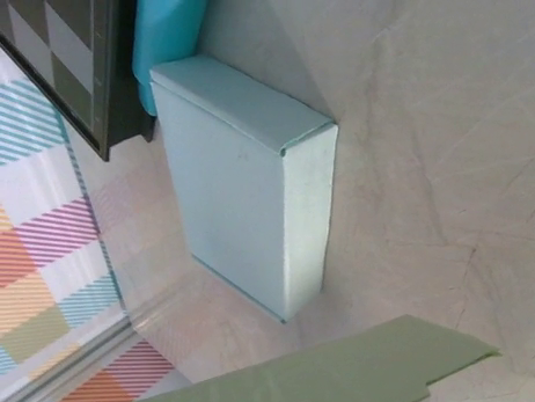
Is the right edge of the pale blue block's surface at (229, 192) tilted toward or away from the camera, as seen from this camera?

Toward the camera.

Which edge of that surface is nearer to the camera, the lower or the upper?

The upper edge.

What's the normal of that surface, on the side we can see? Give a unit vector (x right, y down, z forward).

x=-0.69, y=0.47, z=-0.55

